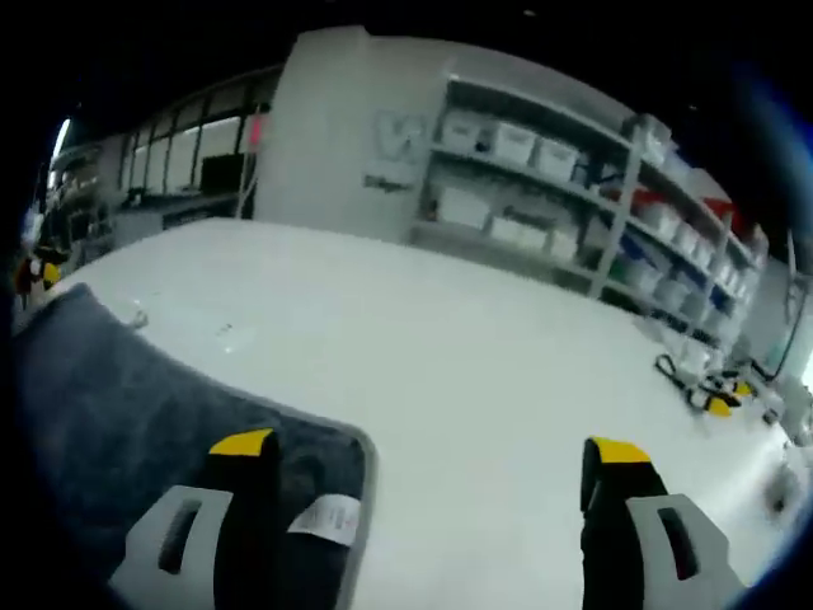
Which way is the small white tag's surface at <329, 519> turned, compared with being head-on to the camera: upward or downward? Up
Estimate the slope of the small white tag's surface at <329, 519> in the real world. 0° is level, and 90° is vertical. 5°
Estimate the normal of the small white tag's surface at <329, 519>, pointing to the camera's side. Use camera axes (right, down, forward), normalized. [0.25, -0.85, -0.45]
